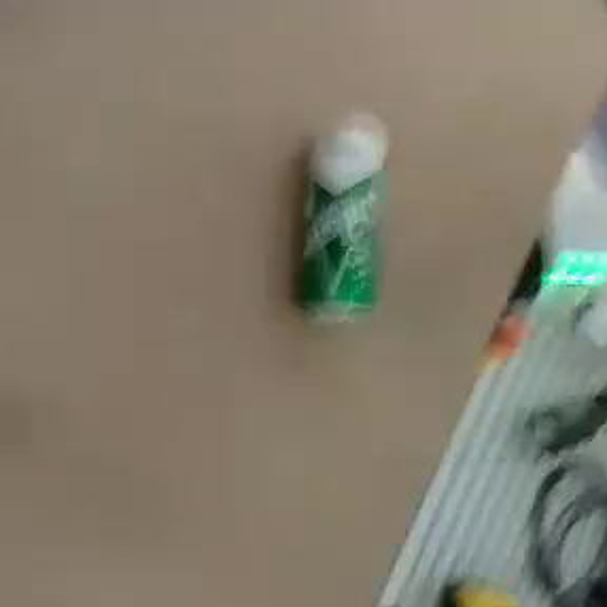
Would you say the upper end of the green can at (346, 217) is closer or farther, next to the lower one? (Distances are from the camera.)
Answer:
farther
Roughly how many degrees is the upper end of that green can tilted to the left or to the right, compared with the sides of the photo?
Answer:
4 deg to the right
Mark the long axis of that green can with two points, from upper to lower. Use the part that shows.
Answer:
(354, 114) and (339, 320)
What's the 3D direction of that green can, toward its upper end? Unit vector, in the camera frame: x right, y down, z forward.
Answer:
(0.05, -0.99, 0.10)
